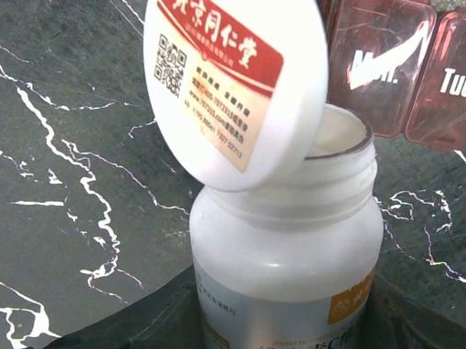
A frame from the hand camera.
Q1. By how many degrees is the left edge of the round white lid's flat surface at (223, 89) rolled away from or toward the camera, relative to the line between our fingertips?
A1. 38 degrees away from the camera

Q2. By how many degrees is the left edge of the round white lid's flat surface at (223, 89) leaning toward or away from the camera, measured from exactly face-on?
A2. 47 degrees away from the camera

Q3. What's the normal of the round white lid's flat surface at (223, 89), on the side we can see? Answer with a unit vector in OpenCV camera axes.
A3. (-0.71, 0.23, -0.66)

